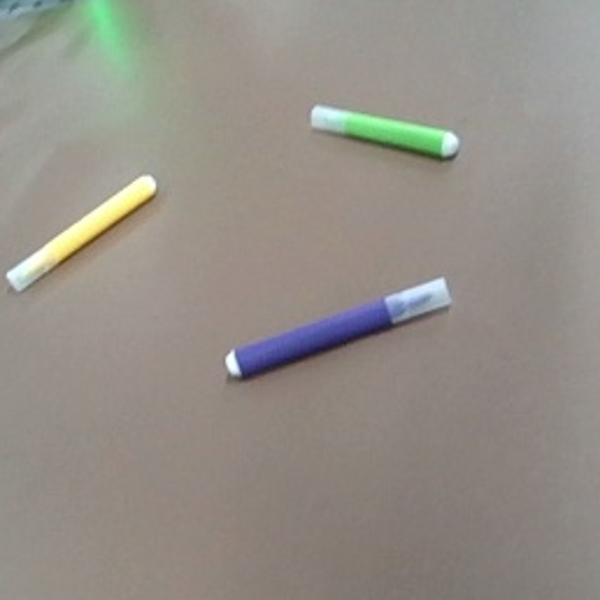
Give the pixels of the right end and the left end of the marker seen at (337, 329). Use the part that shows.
(448, 290) and (226, 368)

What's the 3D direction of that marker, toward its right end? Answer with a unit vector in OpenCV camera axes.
(0.94, -0.33, -0.02)

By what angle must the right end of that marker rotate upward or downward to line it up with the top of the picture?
turn it down by 19 degrees

